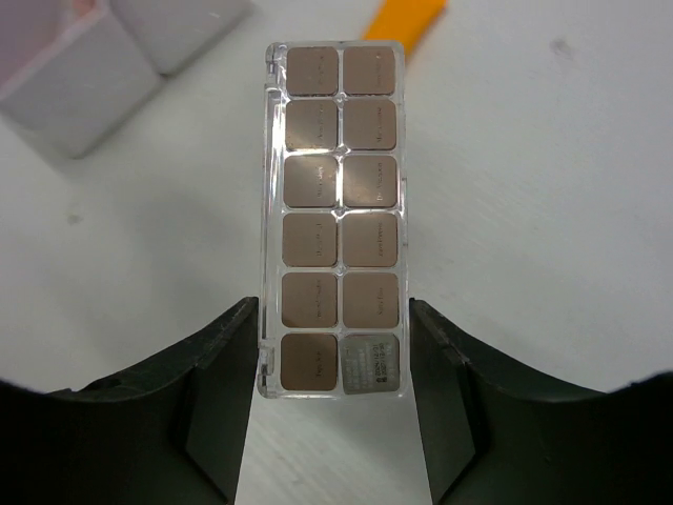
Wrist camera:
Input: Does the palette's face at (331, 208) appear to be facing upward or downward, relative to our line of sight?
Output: upward
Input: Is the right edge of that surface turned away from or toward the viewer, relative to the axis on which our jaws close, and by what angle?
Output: away from the viewer by 6 degrees
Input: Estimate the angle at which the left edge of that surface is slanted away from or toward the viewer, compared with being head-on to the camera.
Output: toward the viewer by 5 degrees
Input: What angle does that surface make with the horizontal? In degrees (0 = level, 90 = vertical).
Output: 19 degrees
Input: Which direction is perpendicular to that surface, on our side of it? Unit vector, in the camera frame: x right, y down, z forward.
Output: x=0.09, y=-0.07, z=-0.99
